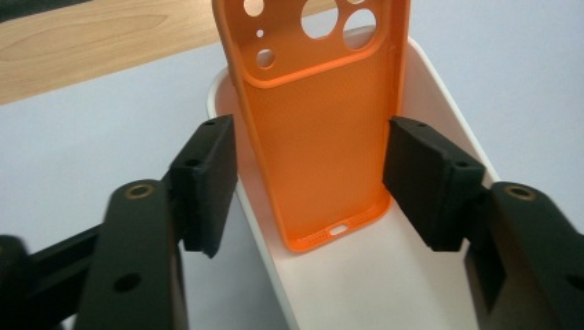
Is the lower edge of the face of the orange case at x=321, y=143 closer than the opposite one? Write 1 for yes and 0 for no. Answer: 0
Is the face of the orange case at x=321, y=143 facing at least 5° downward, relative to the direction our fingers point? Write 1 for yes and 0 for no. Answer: 1
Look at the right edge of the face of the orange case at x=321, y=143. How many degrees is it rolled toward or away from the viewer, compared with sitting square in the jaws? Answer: away from the viewer by 19°
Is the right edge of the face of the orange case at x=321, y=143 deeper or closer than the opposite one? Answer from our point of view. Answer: deeper
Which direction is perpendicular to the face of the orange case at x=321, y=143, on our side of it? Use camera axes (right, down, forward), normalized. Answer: x=0.32, y=0.57, z=-0.75
